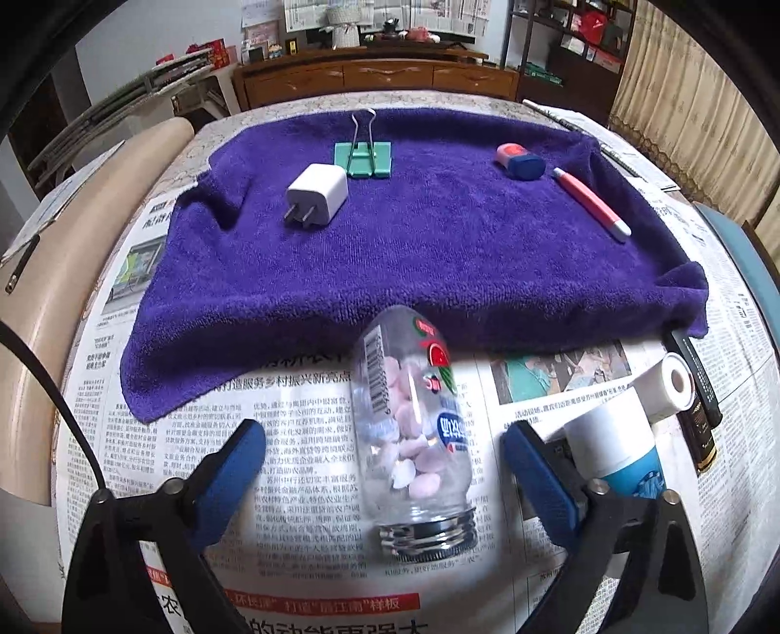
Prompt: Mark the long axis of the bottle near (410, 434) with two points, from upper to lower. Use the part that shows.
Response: (388, 306) and (430, 560)

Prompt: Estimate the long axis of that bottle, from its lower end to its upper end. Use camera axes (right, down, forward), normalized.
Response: (-0.15, -0.90, 0.41)

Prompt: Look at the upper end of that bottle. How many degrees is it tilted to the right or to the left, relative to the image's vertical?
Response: To the left by 9 degrees.

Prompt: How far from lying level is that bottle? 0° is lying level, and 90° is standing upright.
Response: 7 degrees.

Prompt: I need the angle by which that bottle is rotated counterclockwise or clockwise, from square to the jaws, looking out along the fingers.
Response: Counterclockwise by 10 degrees.

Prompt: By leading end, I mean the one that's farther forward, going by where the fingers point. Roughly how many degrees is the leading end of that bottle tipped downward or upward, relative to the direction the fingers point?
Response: Upward by 54 degrees.

